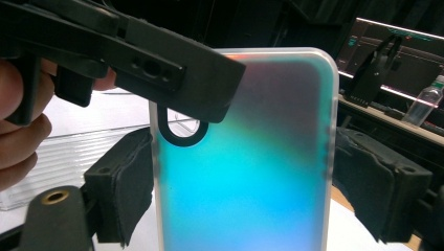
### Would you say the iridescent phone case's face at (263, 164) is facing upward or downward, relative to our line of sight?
Down

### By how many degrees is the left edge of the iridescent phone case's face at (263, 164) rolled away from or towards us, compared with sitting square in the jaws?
Away by 1°

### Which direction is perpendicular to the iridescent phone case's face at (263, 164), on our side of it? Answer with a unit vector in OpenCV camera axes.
(-0.02, 0.12, -0.99)

